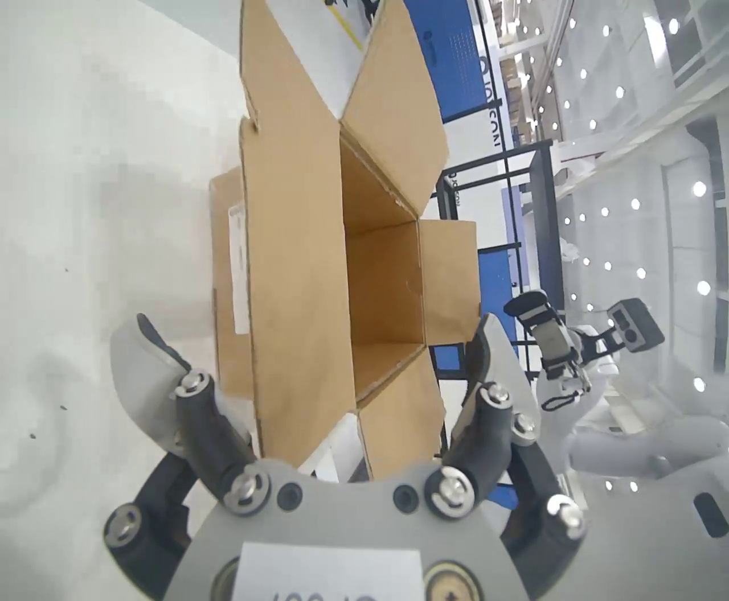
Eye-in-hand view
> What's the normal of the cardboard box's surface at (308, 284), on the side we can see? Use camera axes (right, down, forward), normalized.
[0.93, -0.08, -0.37]
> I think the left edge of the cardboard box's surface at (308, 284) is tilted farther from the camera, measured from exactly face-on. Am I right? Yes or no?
No.
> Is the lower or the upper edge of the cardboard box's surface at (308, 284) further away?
The upper edge.
